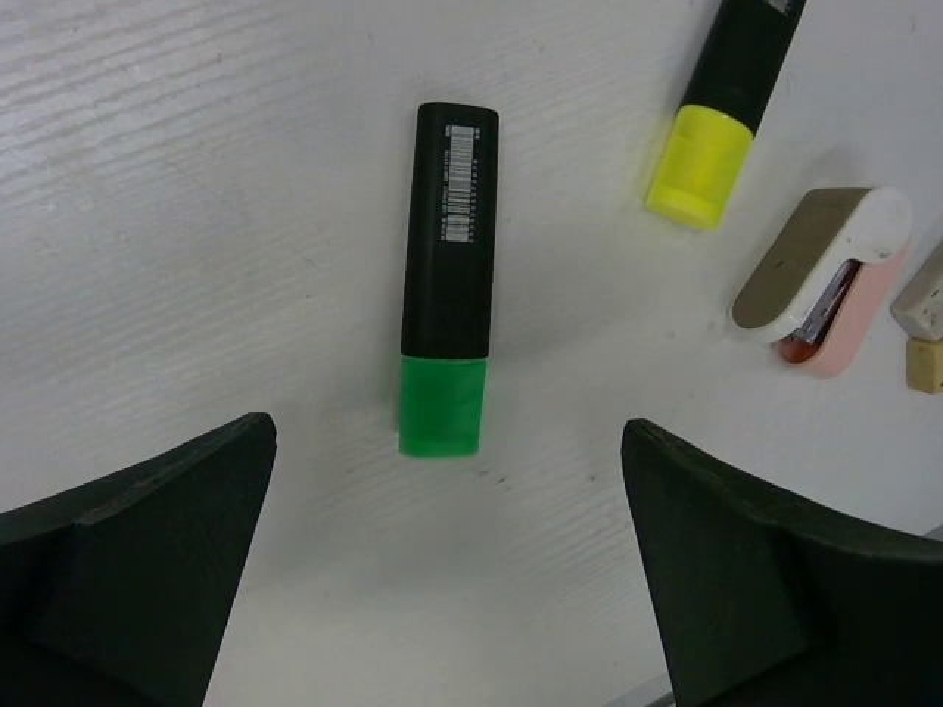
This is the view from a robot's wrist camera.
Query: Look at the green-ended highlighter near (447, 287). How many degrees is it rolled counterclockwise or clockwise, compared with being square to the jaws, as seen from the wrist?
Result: Clockwise by 2°.
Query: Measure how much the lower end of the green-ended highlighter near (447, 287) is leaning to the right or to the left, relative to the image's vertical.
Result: To the left by 2°.
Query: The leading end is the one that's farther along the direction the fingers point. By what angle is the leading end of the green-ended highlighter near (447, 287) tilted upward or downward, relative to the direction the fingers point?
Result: Upward by 51°.
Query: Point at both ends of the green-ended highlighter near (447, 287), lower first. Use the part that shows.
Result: (443, 458) and (453, 104)
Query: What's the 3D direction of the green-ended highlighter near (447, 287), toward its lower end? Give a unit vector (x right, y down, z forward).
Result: [-0.04, 0.98, 0.18]
